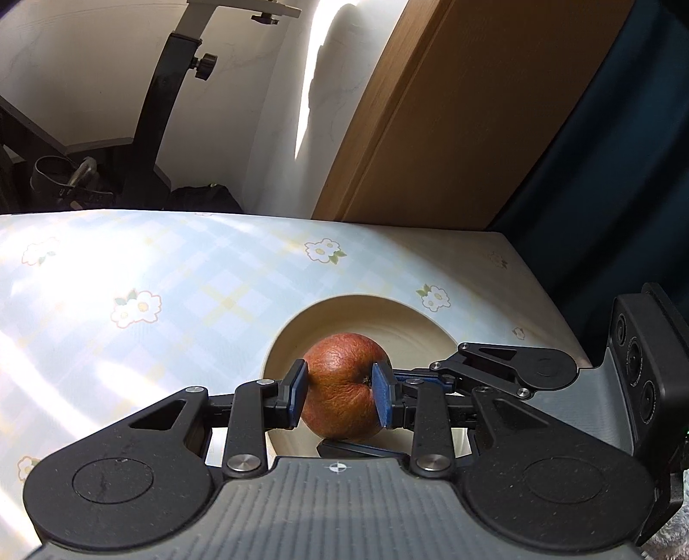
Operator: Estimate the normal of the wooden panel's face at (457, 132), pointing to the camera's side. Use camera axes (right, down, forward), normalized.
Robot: [0.33, 0.76, -0.57]
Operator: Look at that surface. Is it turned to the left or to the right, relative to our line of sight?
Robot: to the right
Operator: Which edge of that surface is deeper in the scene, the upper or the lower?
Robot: the lower edge
